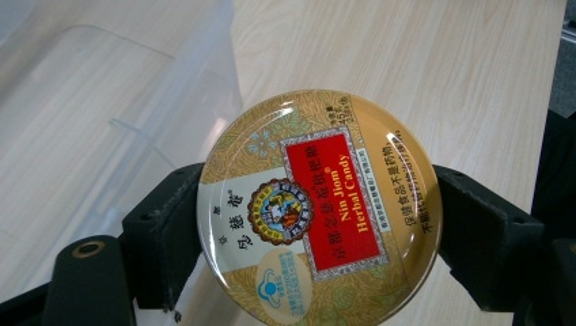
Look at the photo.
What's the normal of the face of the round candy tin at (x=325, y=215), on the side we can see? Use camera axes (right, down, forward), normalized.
(0.02, -0.18, -0.98)
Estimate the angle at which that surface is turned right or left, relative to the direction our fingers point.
Right by 1°
